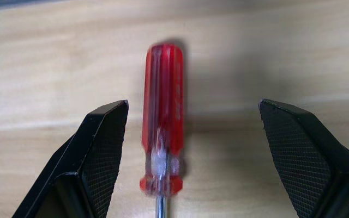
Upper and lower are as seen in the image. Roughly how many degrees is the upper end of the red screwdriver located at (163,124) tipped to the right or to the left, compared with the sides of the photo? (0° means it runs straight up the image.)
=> 1 deg right.
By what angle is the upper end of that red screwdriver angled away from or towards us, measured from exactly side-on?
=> 7 deg away.
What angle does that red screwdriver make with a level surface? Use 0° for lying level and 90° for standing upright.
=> 1 deg.
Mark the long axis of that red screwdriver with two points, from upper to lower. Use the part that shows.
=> (165,42) and (161,217)
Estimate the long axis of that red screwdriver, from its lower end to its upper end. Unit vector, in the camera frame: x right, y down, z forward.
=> (0.01, -0.98, 0.18)
